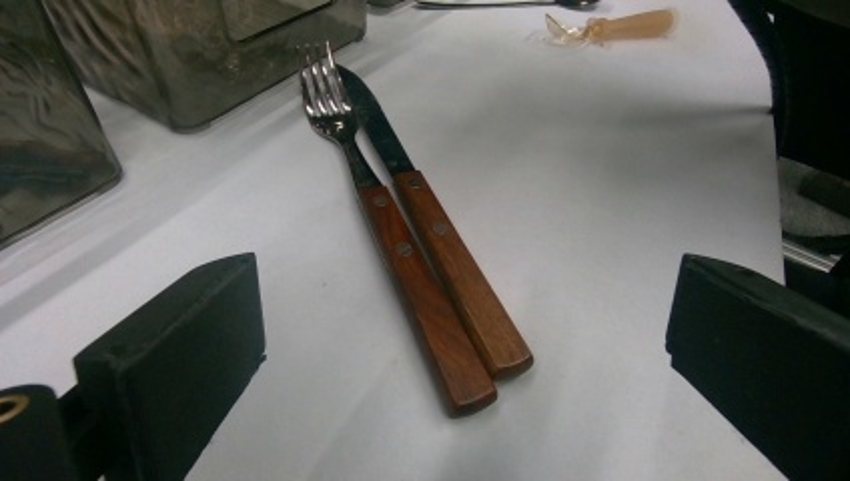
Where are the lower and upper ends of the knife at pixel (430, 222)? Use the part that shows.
(517, 375) and (342, 65)
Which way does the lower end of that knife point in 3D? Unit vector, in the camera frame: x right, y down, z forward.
[0.37, 0.70, -0.61]
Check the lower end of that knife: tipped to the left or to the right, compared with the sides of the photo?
Right
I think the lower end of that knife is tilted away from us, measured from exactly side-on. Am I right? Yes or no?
No
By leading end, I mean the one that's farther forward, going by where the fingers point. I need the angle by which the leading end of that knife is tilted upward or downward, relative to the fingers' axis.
32 degrees up
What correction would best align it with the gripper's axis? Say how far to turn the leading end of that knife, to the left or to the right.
Turn it 25 degrees right
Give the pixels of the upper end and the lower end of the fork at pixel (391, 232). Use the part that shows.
(302, 47) and (477, 410)
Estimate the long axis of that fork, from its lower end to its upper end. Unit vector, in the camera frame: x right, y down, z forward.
[-0.38, -0.70, 0.61]
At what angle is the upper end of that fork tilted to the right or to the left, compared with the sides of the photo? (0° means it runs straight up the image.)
26 degrees left
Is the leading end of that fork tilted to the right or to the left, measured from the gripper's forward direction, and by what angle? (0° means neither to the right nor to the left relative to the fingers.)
26 degrees left
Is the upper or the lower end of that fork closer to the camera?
Lower
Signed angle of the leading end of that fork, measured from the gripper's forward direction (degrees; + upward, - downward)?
32
